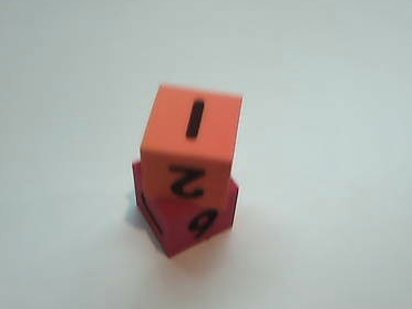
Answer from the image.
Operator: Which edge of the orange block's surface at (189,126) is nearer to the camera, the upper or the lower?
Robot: the lower edge
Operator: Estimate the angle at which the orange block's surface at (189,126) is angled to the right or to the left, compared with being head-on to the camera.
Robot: 2° to the right
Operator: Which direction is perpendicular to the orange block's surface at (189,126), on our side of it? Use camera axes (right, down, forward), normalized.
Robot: (0.05, -0.60, -0.80)
